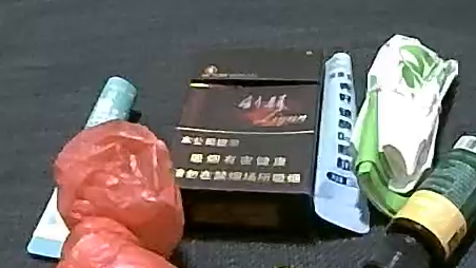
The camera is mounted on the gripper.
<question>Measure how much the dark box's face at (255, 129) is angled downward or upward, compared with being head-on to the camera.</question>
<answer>Up by 47 deg.</answer>
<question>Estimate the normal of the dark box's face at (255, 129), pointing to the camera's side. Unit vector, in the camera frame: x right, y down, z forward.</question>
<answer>x=-0.08, y=-0.73, z=-0.68</answer>
